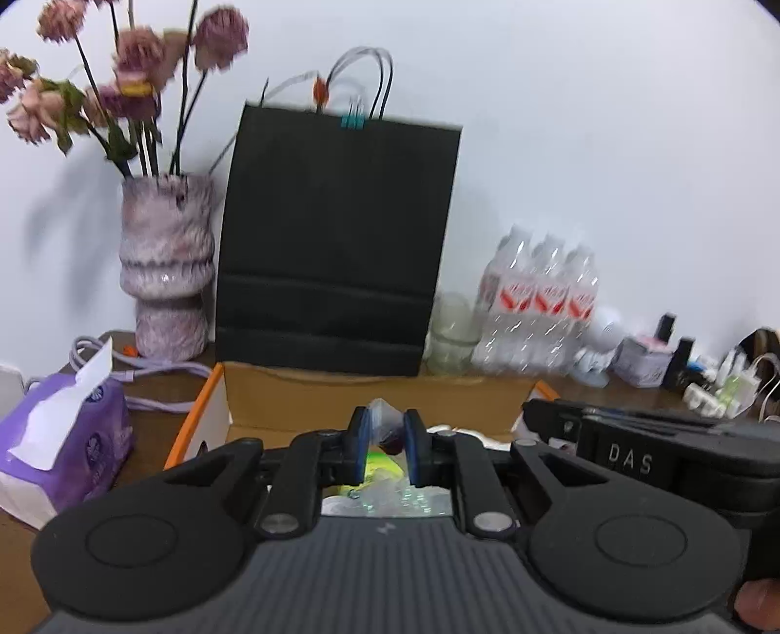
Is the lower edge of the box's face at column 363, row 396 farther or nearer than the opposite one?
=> Farther.
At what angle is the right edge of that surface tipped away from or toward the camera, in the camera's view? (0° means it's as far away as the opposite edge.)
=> Away by 7 degrees.
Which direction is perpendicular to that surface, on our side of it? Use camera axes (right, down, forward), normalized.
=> [0.16, 0.34, -0.93]
